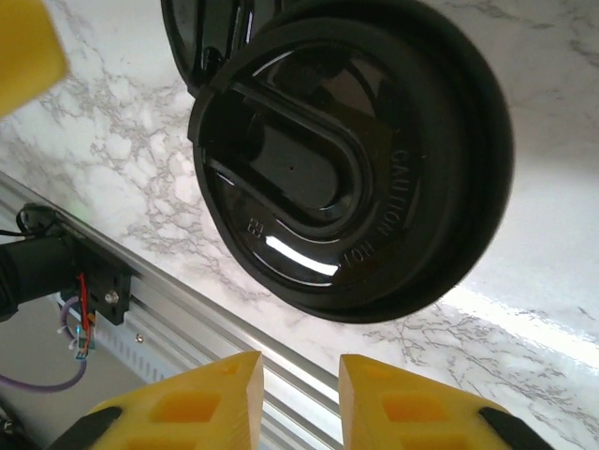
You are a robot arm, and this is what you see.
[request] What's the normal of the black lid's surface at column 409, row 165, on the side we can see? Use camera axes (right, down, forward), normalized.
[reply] x=-0.51, y=0.20, z=-0.83
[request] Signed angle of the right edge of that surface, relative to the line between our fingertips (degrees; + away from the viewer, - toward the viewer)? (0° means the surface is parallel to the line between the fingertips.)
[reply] -30
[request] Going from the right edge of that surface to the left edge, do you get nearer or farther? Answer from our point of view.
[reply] Farther
